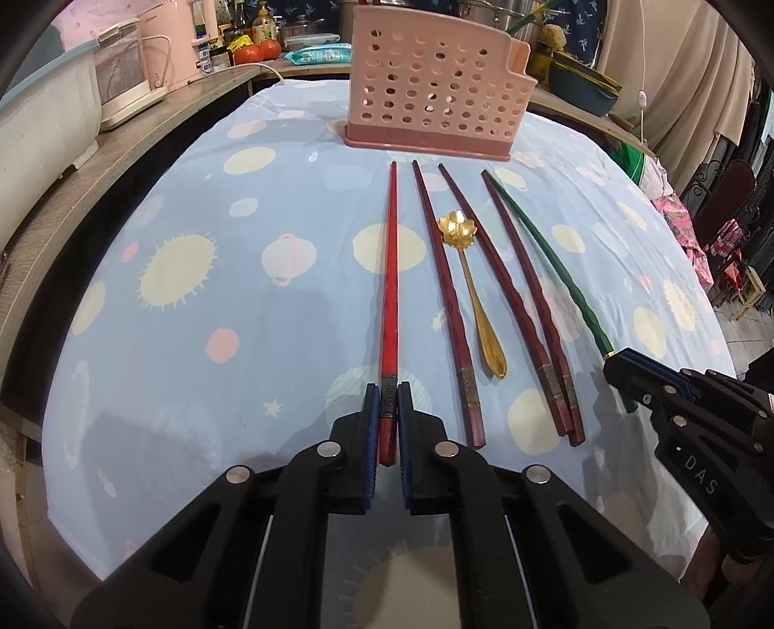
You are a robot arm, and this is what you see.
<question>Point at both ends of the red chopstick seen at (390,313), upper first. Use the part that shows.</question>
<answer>(392,161) and (387,466)</answer>
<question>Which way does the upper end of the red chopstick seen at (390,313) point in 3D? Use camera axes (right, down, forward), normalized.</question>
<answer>[0.02, -0.82, 0.57]</answer>
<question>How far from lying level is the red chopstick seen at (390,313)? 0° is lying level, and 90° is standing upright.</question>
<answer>3 degrees</answer>
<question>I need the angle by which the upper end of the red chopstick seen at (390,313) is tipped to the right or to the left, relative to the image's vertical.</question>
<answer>Right by 1 degree</answer>
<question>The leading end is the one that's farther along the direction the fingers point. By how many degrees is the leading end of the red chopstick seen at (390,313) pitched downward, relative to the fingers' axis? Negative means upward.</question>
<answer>-40</answer>
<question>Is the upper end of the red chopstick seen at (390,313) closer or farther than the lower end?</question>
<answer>Farther</answer>
